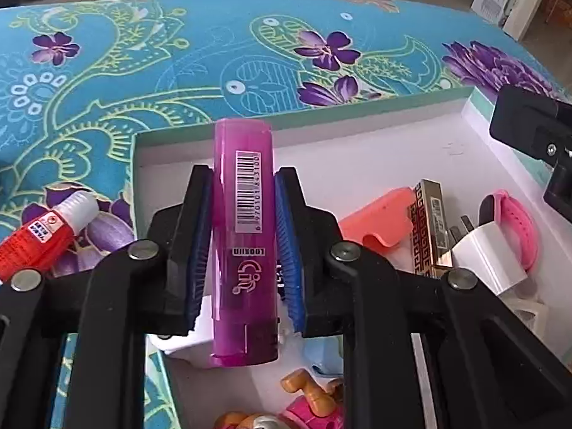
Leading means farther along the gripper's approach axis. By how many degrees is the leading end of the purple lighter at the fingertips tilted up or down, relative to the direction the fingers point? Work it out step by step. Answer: Ends: upper [243, 118]; lower [244, 366]
Axis, lower to upper (right, down, forward): (-0.04, -0.98, 0.17)
Fingers: (-0.12, -0.59, 0.80)
Result: up by 44 deg
